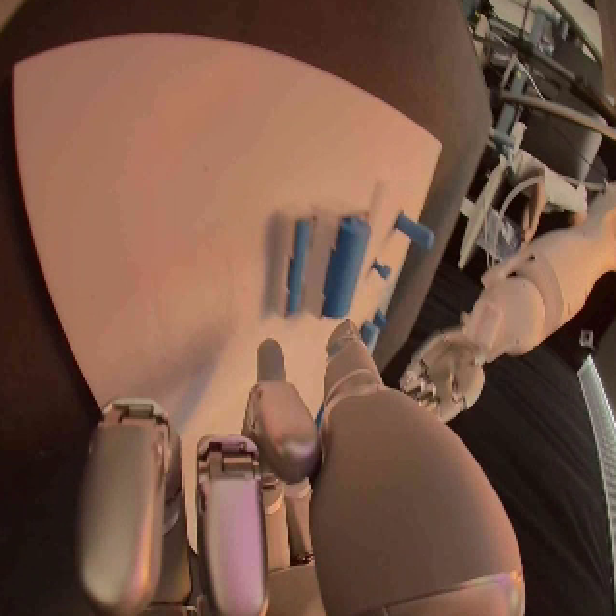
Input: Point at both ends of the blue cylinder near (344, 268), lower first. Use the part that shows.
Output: (333, 318) and (356, 217)
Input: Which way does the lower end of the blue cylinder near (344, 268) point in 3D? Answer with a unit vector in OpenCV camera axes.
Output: [-0.16, 0.80, 0.58]
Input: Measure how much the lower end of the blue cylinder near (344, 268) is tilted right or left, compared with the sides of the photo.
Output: Left by 13°.
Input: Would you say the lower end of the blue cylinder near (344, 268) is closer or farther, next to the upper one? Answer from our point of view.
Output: Farther.
